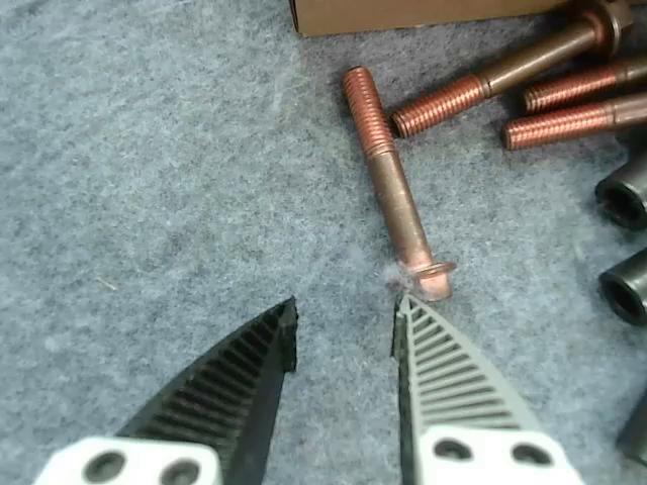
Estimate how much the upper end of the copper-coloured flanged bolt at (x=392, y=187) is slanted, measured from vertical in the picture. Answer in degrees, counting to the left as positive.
19
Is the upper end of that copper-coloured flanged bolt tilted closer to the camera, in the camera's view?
no
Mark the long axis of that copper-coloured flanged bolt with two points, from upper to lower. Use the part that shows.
(x=353, y=68) and (x=431, y=302)
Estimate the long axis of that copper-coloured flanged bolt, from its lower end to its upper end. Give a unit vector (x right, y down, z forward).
[-0.27, -0.94, 0.21]
